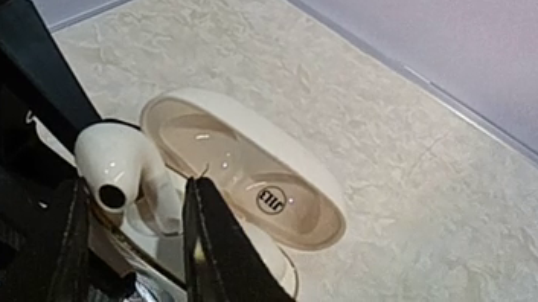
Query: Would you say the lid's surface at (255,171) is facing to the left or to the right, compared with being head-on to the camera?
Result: to the left
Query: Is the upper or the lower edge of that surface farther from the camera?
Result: the lower edge
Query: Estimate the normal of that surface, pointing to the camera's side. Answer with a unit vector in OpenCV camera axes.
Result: (-0.31, 0.59, -0.75)
